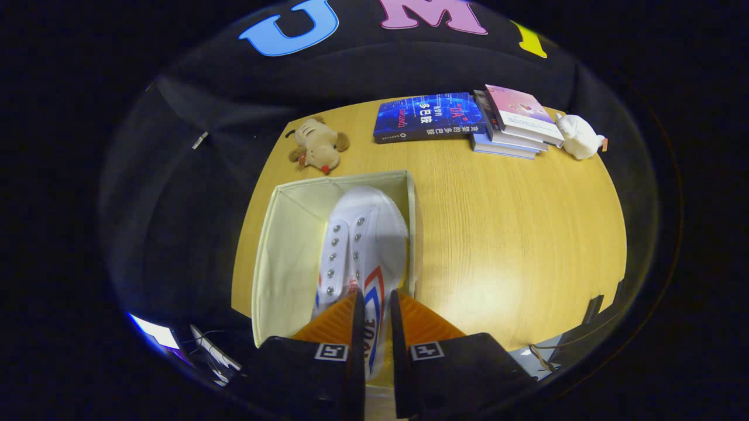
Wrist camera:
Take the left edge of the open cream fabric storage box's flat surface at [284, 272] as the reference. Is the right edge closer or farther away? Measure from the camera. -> farther away
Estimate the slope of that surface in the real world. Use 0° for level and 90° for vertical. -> 87 deg
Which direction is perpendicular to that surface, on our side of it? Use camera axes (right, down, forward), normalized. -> [0.94, -0.06, -0.34]
